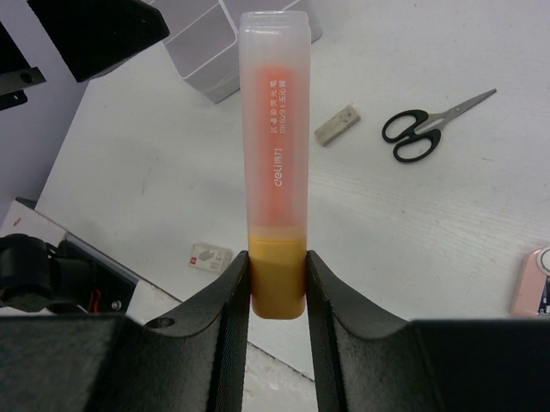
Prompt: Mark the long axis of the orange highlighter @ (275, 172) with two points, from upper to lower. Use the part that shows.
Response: (270, 12) and (279, 319)

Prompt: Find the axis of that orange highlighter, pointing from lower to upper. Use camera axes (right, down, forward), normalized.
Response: x=-0.03, y=-0.94, z=-0.34

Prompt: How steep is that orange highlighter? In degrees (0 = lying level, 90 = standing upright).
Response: 32 degrees.

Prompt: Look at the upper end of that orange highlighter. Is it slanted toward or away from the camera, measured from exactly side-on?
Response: Toward.

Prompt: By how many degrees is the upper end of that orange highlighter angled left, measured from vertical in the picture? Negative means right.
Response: 2

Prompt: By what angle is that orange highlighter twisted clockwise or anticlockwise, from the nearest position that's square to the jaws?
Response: 1 degree anticlockwise.

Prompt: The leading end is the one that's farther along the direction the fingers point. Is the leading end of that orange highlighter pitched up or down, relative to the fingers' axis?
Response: Up.

